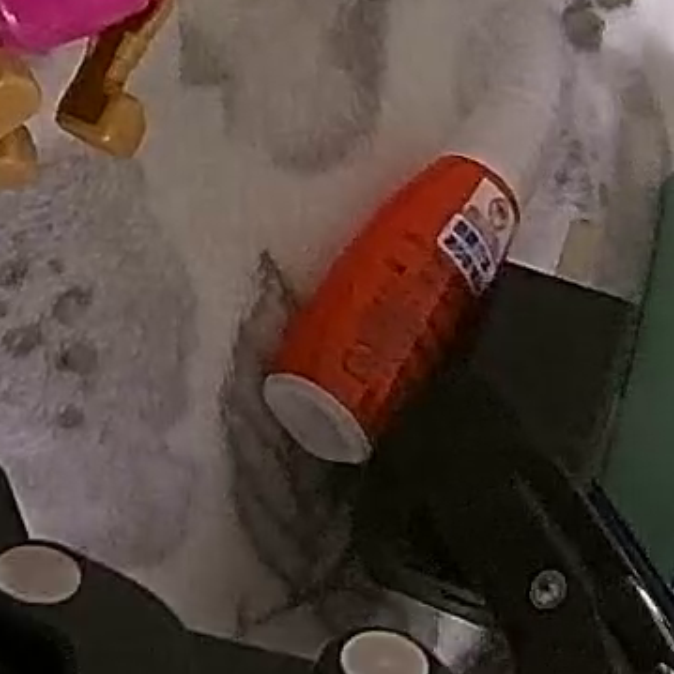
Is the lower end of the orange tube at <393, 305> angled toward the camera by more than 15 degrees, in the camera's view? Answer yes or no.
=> Yes.
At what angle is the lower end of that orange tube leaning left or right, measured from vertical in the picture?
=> Left by 35 degrees.
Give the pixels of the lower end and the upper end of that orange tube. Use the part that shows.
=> <292, 441> and <485, 162>
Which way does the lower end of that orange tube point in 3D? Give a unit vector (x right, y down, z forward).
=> (-0.56, 0.73, -0.39)
